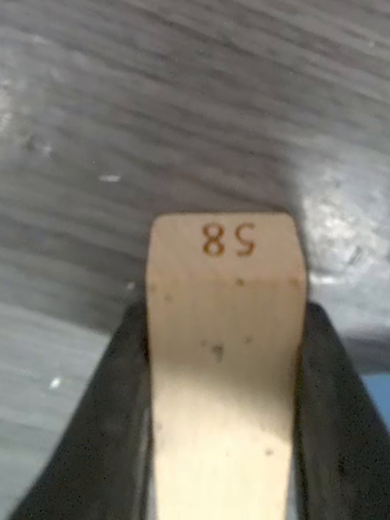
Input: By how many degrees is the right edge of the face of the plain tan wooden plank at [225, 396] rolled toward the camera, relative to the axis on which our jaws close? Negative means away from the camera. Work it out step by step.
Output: Normal (right, down, forward): [-0.01, 0.65, -0.76]
Line between the fingertips: [1.00, 0.00, -0.04]
Result: -1
